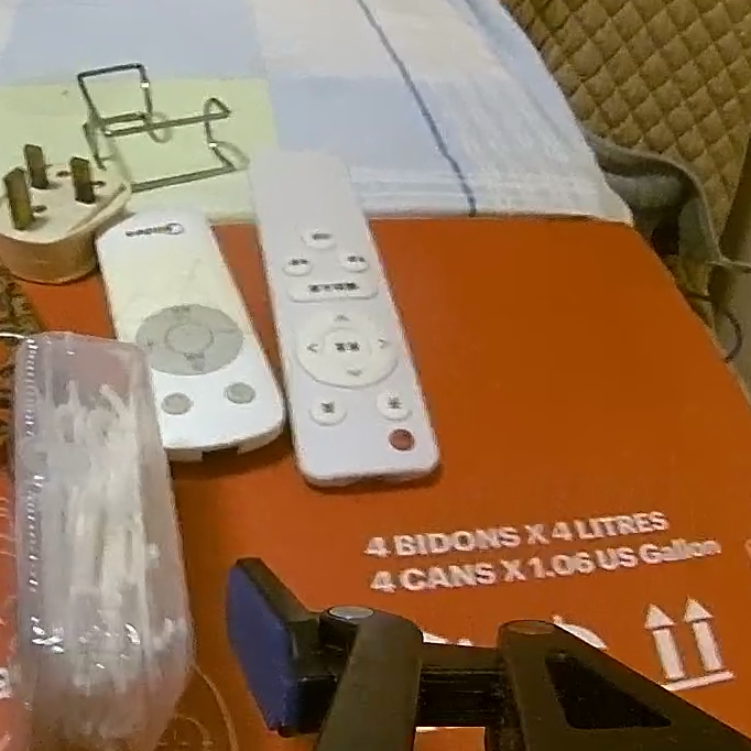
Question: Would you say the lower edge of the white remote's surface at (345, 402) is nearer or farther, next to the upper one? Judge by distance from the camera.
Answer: Nearer

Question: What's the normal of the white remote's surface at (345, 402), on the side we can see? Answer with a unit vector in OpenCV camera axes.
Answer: x=0.13, y=-0.65, z=-0.75

